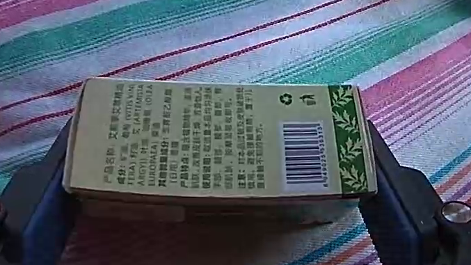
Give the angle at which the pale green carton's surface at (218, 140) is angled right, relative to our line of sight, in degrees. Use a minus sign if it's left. 2
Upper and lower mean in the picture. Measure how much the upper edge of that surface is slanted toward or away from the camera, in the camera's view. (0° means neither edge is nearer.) Away by 25 degrees.
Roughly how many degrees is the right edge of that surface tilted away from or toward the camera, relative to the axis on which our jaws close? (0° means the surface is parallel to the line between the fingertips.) Away by 1 degree.
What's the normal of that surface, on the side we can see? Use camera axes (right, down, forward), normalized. (0.07, -0.44, -0.89)
